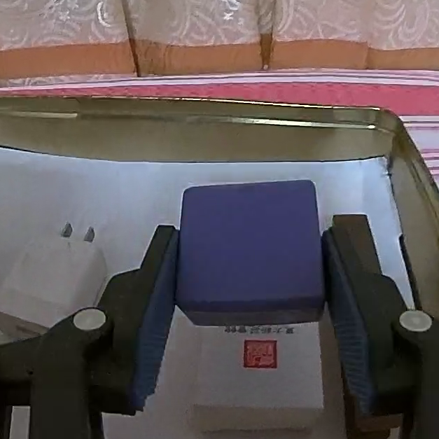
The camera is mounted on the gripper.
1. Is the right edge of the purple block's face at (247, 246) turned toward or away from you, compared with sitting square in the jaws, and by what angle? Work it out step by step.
Normal (right, down, forward): (-0.16, -0.45, -0.88)
Line between the fingertips: (1.00, 0.01, -0.06)
Result: toward by 6 degrees
